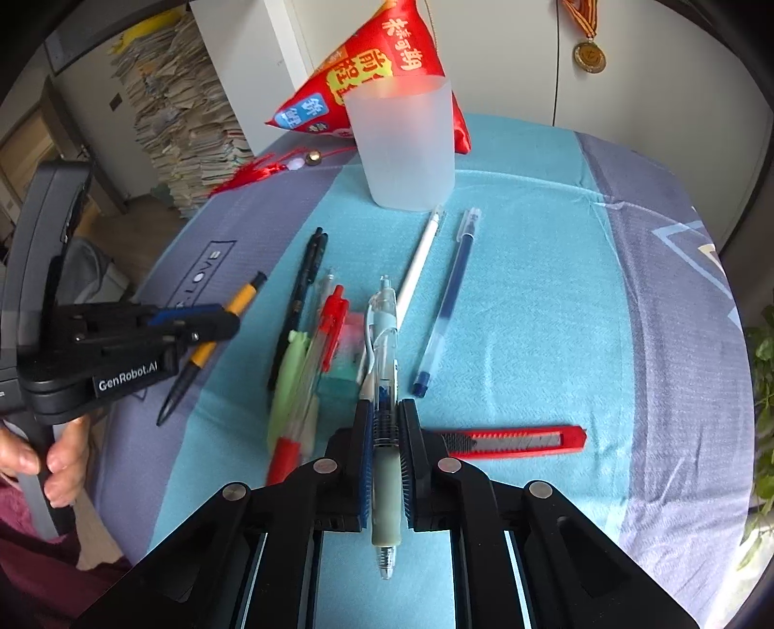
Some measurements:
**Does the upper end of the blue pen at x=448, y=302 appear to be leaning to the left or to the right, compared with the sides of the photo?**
to the right

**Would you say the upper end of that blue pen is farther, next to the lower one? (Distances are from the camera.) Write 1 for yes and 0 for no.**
1

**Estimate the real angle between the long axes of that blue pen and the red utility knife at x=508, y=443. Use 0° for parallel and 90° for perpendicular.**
74°

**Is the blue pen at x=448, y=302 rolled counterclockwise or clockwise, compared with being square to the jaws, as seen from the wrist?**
clockwise

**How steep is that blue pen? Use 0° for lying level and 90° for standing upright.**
1°

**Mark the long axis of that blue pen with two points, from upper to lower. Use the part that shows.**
x=475, y=207 and x=417, y=396

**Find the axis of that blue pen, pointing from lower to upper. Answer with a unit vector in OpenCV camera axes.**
(0.35, -0.82, 0.46)

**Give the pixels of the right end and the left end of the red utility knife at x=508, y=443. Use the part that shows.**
x=587, y=436 and x=429, y=444

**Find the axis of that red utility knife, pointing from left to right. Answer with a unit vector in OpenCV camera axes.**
(0.99, 0.00, -0.13)

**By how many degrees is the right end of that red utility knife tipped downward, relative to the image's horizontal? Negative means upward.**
-3

